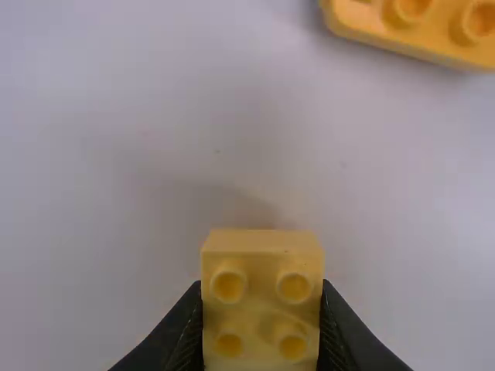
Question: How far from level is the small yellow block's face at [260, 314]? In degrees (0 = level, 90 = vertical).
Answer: 13°

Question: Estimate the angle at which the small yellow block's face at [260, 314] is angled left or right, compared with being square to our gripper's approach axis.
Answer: 1° left

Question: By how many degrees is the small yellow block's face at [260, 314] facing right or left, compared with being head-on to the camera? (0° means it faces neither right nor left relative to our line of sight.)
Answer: 0°

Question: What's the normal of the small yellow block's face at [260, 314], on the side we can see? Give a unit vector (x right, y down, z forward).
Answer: (-0.05, 0.03, -1.00)

